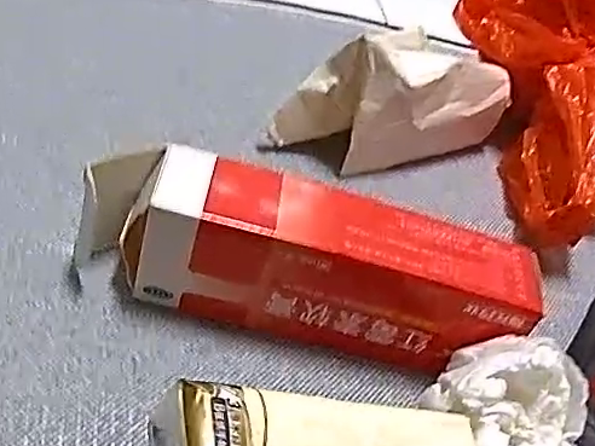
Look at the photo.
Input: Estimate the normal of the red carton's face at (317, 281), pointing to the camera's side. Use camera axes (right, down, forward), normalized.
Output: x=-0.05, y=0.58, z=-0.82
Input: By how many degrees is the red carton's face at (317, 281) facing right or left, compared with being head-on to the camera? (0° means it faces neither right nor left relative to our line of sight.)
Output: 2° left
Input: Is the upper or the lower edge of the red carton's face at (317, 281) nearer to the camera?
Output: Upper
